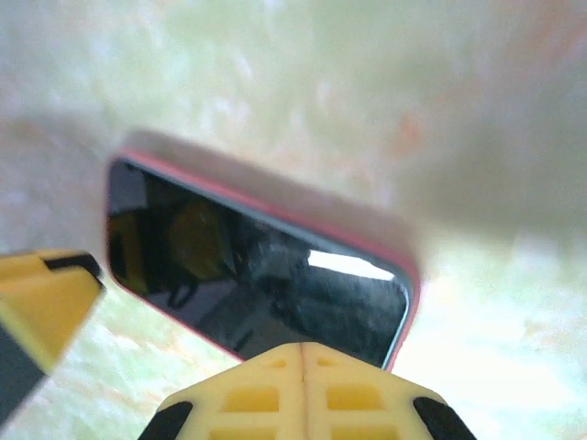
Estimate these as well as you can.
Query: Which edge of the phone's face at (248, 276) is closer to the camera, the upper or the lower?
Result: Upper
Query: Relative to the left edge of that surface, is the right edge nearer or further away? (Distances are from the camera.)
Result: Nearer
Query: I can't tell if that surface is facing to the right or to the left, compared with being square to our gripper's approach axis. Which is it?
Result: Left
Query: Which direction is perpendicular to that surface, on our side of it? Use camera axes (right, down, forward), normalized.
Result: x=-0.44, y=0.24, z=-0.87
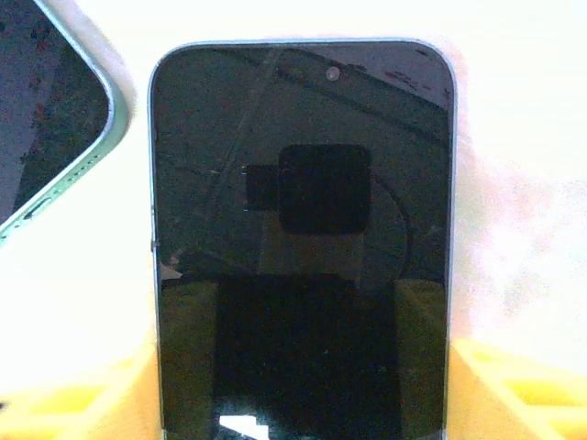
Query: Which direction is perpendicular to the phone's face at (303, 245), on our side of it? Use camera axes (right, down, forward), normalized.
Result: x=-0.01, y=0.05, z=-1.00
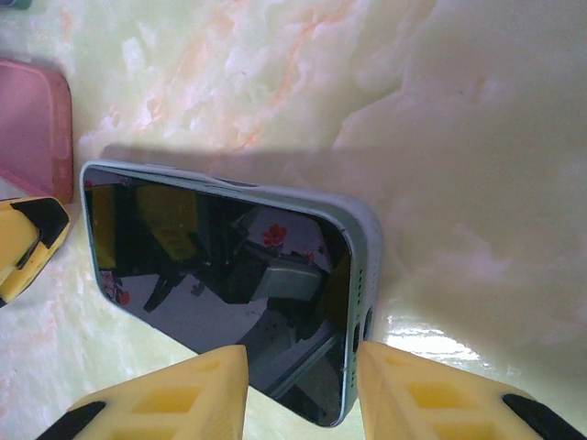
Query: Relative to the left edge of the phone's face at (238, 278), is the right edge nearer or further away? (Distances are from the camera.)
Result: Nearer
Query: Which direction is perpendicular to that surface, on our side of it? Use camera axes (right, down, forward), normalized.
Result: x=-0.58, y=0.21, z=-0.79
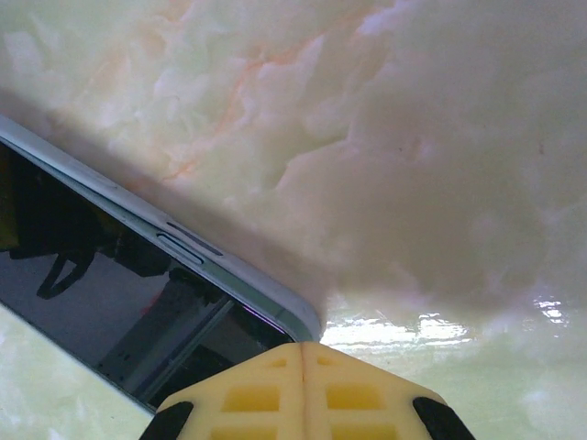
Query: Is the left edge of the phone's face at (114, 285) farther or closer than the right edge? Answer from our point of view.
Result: Farther
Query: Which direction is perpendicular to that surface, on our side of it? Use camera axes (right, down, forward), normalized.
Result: x=-0.26, y=0.17, z=-0.95
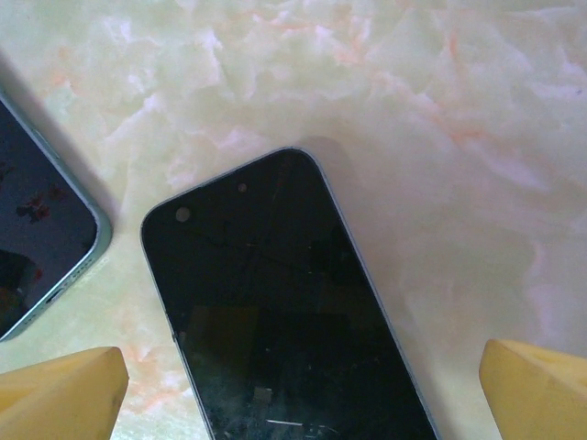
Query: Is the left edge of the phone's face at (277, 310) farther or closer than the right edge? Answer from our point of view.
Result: Farther
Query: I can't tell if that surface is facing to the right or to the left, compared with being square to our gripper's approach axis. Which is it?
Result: Left
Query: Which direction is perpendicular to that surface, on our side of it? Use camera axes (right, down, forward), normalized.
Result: x=-0.15, y=-0.11, z=-0.98
